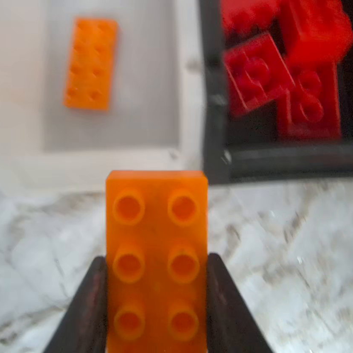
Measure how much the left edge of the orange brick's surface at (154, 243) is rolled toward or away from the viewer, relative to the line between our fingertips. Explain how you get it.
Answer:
Normal (right, down, forward): [0.05, 0.12, -0.99]
Line between the fingertips: [1.00, -0.01, 0.09]
Result: away by 2 degrees
